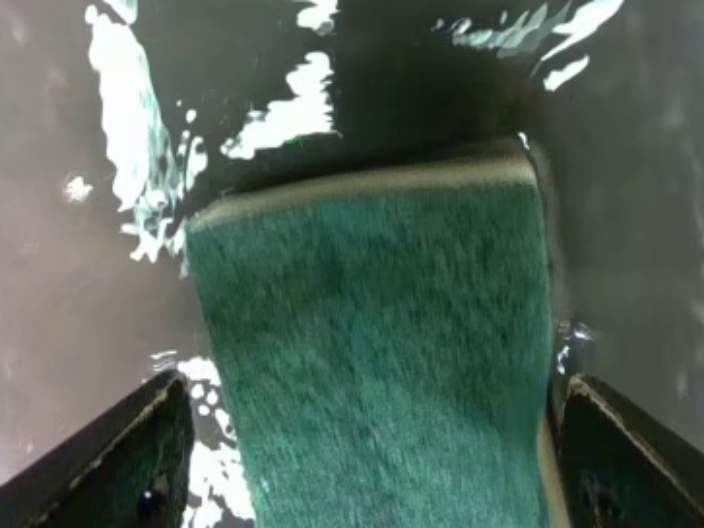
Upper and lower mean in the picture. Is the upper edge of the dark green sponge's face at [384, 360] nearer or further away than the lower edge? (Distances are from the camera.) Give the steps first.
Normal (right, down, forward): (-0.12, 0.33, -0.94)
Result: Nearer.
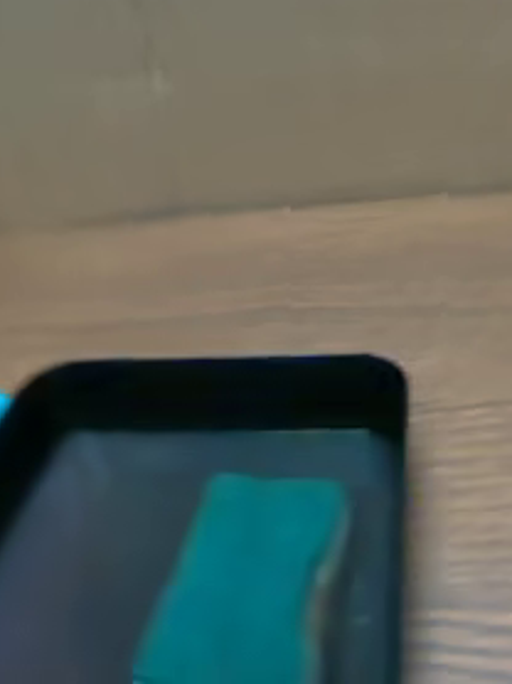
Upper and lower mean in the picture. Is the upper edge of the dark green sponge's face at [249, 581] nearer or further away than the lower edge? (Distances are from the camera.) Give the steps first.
Normal (right, down, forward): (-0.12, -0.83, -0.55)
Result: Further away.
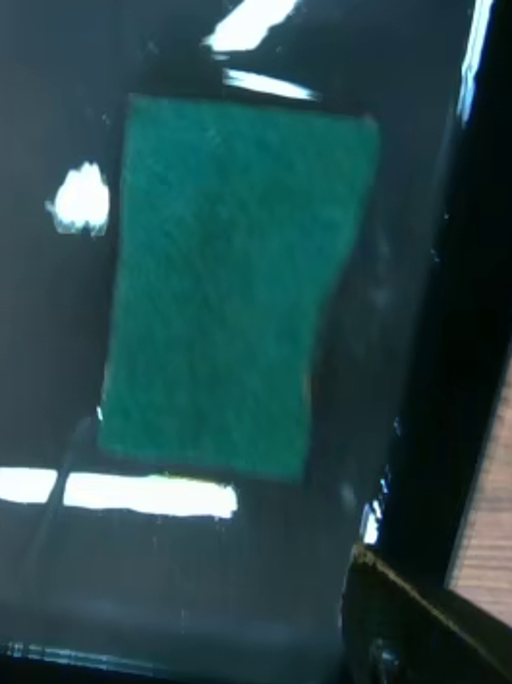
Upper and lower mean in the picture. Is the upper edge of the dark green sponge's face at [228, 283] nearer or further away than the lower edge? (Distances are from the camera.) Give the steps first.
Normal (right, down, forward): (0.06, 0.36, -0.93)
Result: Nearer.
